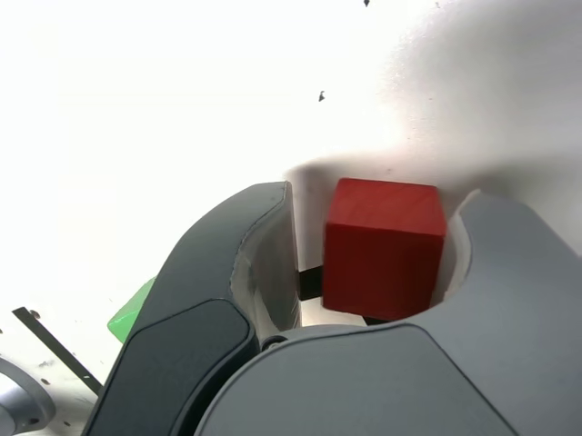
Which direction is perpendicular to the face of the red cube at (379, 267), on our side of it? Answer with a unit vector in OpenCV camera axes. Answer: x=-0.29, y=0.36, z=-0.89
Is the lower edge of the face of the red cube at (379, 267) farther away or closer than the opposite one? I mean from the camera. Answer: farther away
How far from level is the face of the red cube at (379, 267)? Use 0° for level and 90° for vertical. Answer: 7 degrees
